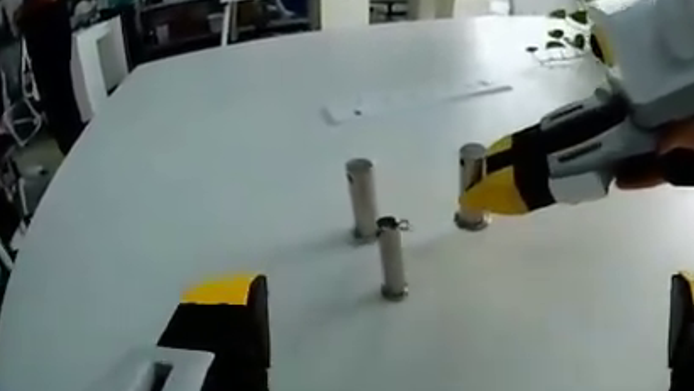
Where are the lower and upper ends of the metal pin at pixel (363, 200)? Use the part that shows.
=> (367, 241) and (359, 159)
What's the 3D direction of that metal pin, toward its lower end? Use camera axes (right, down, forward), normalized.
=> (0.10, 0.80, 0.59)
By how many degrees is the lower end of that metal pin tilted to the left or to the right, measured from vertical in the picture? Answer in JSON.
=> {"direction": "right", "degrees": 6}
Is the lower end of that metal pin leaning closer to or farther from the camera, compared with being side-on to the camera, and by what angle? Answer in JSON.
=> {"direction": "farther", "degrees": 37}
